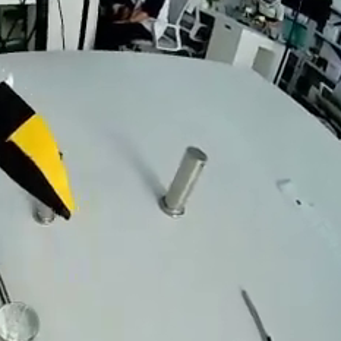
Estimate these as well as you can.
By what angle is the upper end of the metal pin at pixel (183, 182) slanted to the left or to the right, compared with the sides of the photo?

26 deg right

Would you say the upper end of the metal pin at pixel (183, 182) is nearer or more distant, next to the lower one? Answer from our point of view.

nearer

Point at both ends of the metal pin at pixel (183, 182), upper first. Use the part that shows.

(198, 149) and (167, 214)

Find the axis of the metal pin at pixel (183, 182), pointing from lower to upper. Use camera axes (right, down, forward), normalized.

(0.36, -0.77, -0.52)

